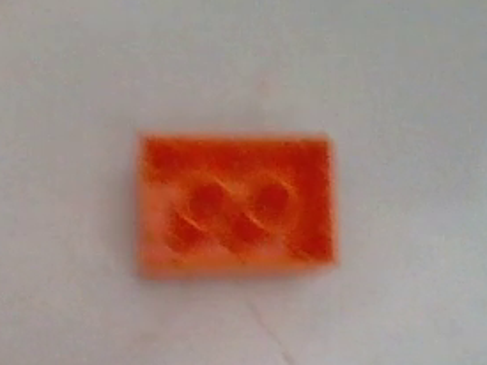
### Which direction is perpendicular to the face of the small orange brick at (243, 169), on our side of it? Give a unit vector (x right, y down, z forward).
(0.23, -0.28, -0.93)

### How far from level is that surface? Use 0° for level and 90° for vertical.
1 degree

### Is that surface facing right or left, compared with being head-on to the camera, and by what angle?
14 degrees right

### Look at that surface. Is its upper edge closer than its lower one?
no

